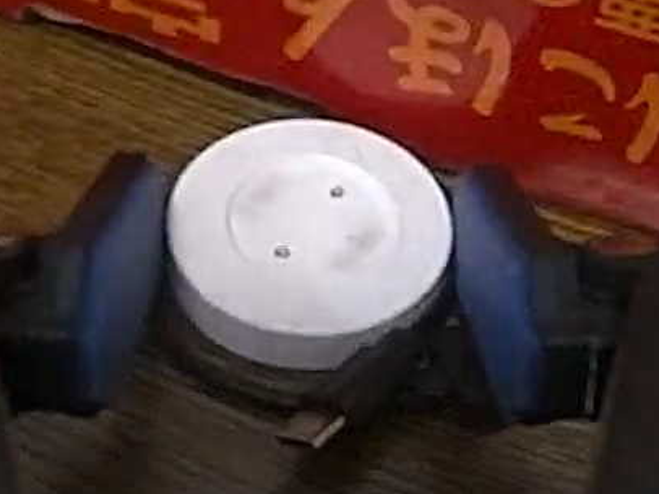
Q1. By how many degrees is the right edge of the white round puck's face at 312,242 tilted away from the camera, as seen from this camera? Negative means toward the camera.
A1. 2

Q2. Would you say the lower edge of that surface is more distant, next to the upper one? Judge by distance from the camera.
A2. no

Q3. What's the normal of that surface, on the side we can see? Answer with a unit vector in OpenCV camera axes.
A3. x=0.04, y=-0.58, z=-0.82

